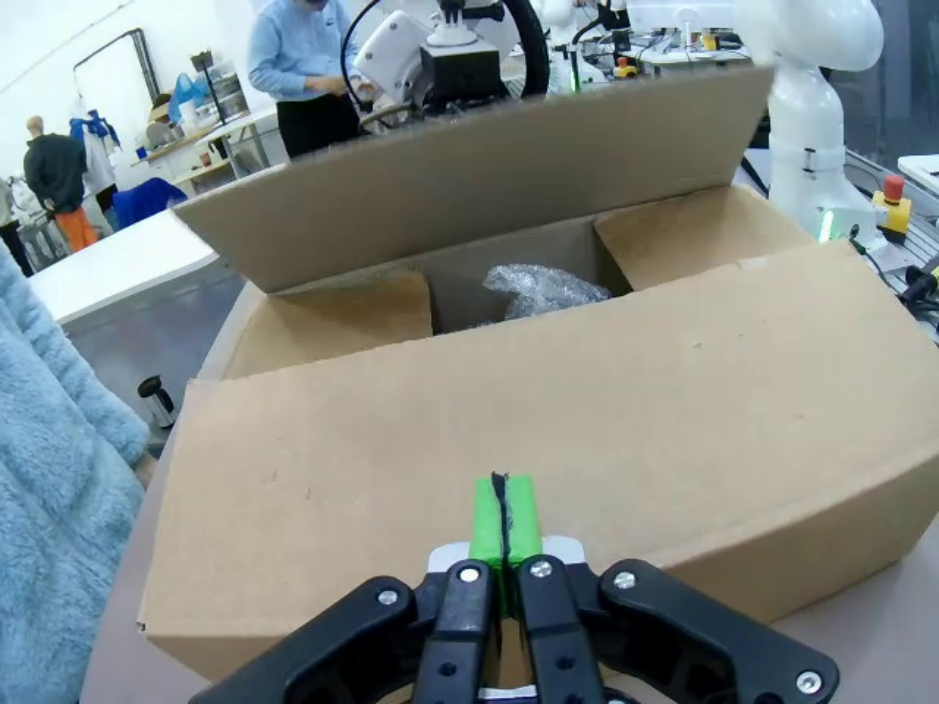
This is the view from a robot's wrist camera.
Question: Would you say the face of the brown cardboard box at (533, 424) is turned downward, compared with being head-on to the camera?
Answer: no

